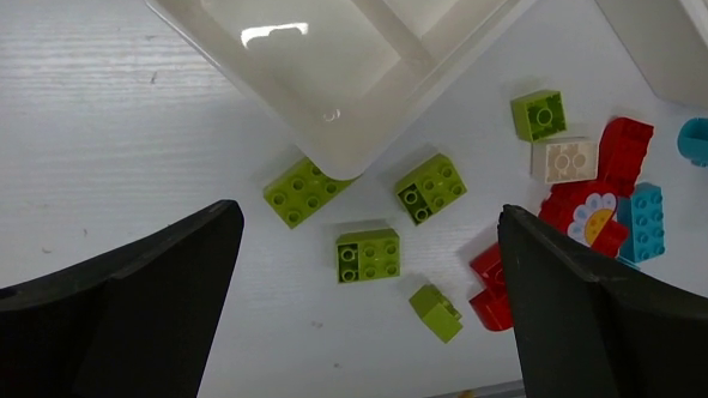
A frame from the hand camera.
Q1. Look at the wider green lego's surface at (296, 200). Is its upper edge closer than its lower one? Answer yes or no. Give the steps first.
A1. Normal (right, down, forward): (0.18, 0.27, -0.95)
Result: yes

